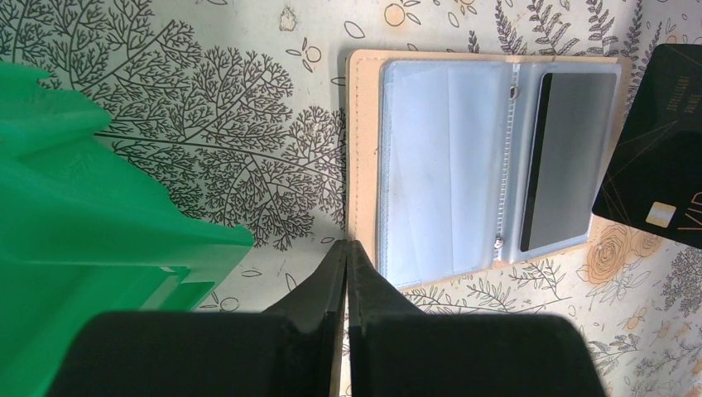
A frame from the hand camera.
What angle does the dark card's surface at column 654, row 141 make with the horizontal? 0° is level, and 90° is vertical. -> 73 degrees.
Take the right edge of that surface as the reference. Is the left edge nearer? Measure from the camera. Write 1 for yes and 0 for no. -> 0
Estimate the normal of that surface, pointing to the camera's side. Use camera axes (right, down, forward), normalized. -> [-0.78, 0.06, -0.63]
